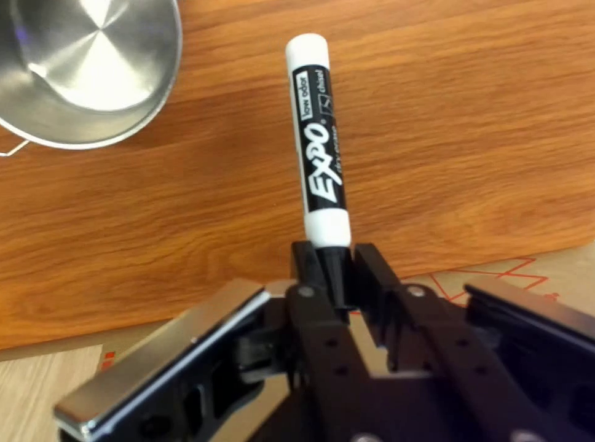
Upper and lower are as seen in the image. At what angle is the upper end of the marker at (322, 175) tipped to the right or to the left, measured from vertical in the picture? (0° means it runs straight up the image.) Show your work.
Ends: upper (304, 34); lower (339, 308)
Result: to the left by 7 degrees
